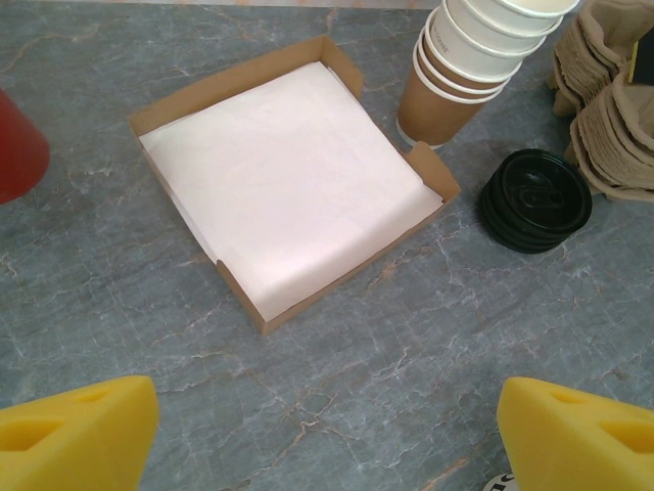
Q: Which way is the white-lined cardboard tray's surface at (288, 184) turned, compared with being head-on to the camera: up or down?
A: Up
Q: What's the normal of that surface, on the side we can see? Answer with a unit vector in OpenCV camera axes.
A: [0.19, -0.37, -0.91]
